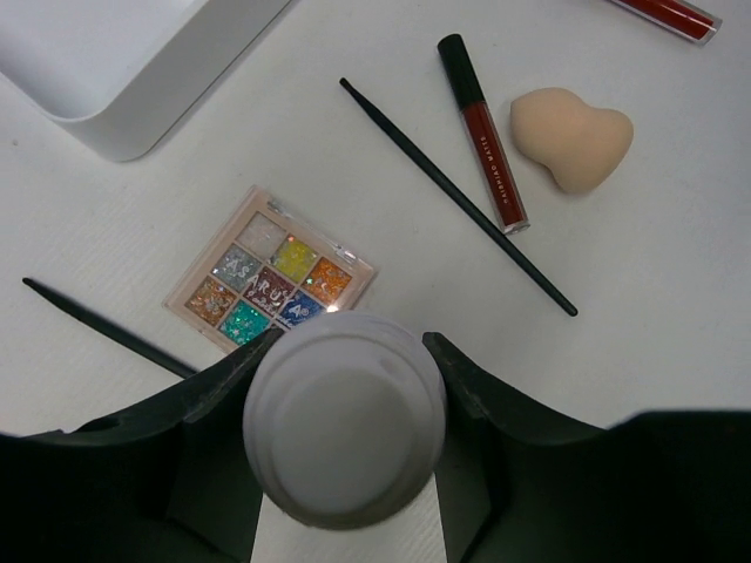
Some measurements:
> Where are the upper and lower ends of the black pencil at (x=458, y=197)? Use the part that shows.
(x=340, y=79) and (x=575, y=315)
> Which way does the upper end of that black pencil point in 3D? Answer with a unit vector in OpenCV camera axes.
(-0.69, -0.72, 0.08)
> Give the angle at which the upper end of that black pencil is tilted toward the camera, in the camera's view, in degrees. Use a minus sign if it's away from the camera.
-6
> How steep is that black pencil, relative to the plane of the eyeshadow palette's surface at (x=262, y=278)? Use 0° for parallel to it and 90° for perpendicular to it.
1°.
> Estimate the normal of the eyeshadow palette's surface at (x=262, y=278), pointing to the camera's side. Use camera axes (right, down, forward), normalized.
(0.02, -0.15, -0.99)
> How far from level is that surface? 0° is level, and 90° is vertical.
1°.
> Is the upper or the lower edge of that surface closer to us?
Lower.
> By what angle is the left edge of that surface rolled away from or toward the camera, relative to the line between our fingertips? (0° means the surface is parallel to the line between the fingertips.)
Toward by 1°.
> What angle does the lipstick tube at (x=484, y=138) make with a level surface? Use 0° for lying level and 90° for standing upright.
1°.
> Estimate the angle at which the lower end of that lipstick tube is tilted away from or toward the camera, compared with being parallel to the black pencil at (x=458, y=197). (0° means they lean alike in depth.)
Toward by 11°.
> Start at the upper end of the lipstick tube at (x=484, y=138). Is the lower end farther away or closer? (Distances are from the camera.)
Closer.
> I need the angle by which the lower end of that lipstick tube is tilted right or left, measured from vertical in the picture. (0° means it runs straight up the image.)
Right by 20°.
